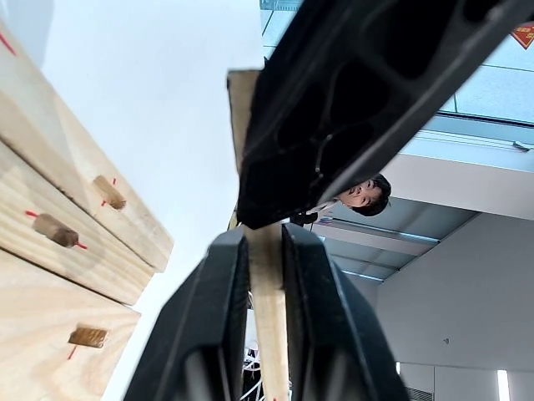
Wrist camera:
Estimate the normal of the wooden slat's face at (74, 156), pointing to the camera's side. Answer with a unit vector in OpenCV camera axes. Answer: [0.98, 0.13, -0.16]
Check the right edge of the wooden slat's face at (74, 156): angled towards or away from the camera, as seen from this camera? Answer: Away from the camera.
